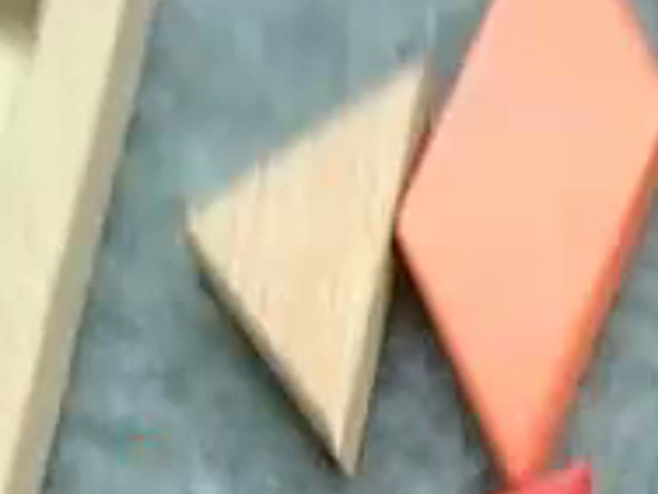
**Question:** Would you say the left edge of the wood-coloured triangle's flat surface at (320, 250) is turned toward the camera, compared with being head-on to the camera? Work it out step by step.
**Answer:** Normal (right, down, forward): x=-0.15, y=-0.45, z=-0.88
Result: no

